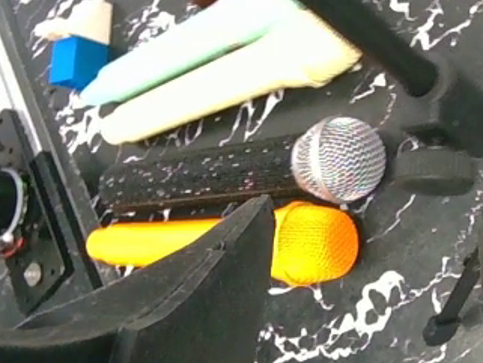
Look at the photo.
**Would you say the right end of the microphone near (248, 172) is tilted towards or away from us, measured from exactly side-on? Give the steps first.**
Ends: right (385, 153); left (98, 193)
Axis, left to right (right, down, forward): [0.70, -0.09, -0.71]
Result: Towards.

